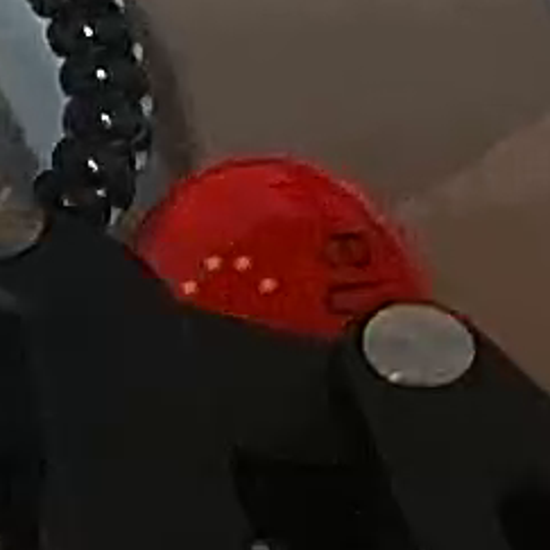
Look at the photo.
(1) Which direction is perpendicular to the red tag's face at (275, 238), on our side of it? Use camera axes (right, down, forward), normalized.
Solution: x=0.37, y=-0.36, z=-0.86
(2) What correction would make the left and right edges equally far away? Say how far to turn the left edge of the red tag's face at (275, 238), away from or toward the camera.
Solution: turn it away from the camera by 23 deg
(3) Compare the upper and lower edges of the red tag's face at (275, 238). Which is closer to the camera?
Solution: lower
